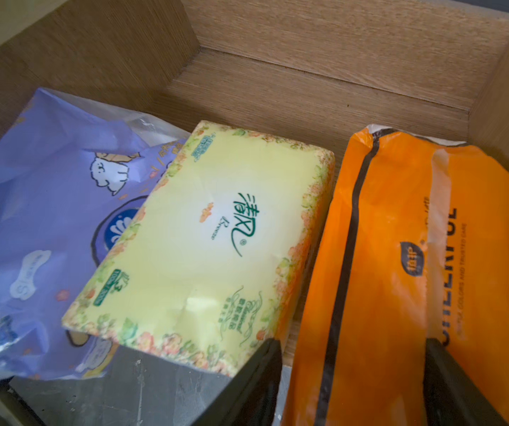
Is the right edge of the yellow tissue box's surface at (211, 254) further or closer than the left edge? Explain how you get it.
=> Normal (right, down, forward): (-0.25, -0.45, -0.86)
Result: Closer
